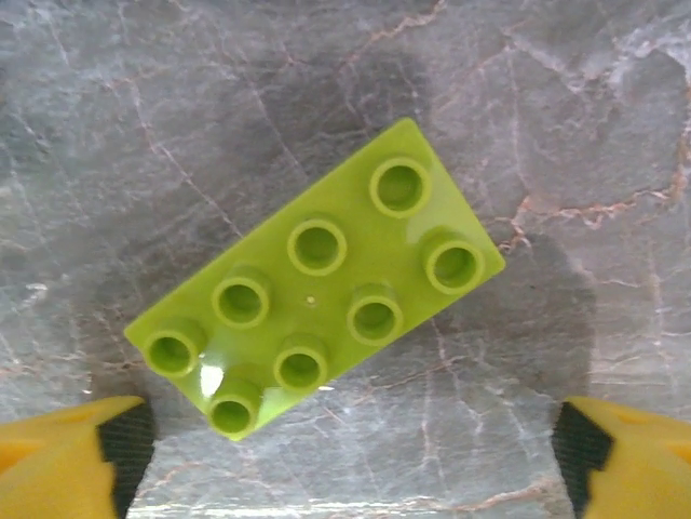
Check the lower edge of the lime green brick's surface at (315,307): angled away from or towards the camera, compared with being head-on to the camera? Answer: Away from the camera.
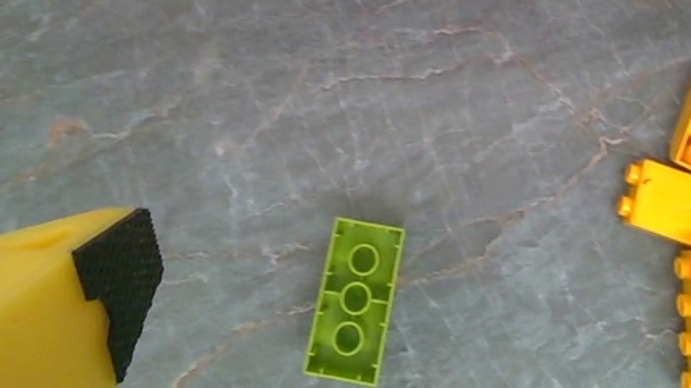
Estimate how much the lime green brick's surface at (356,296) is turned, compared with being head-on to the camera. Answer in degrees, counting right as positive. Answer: -7
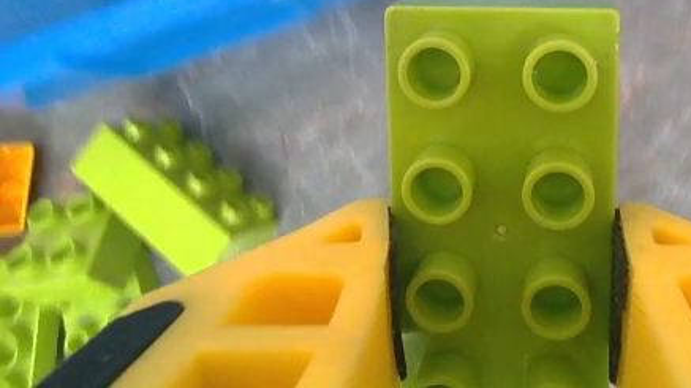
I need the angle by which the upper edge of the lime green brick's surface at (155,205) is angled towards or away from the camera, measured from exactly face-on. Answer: Towards the camera by 6 degrees.
